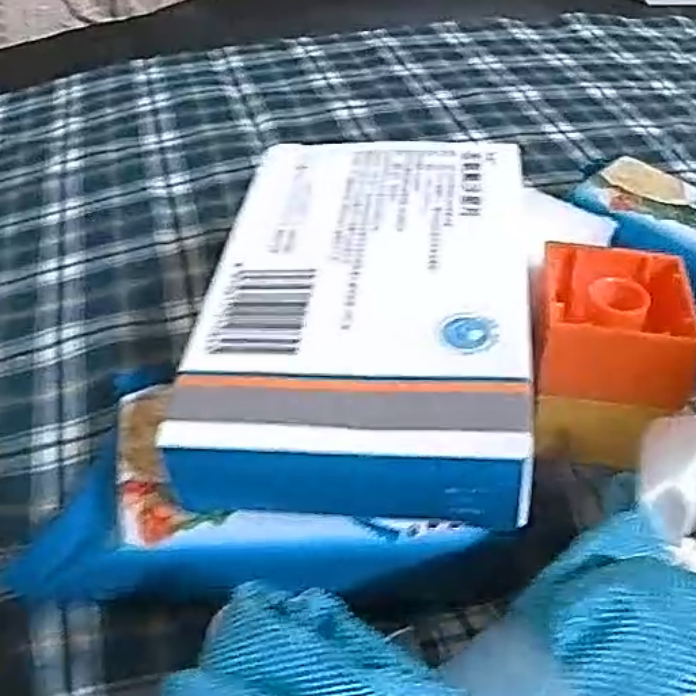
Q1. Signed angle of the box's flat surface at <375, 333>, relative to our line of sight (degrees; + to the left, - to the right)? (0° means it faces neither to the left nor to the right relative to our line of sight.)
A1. 5

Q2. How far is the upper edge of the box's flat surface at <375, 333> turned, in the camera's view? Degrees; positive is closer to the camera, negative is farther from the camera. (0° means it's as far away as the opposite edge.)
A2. -47

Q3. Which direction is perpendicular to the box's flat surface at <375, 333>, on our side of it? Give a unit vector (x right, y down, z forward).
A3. (-0.09, -0.72, -0.69)

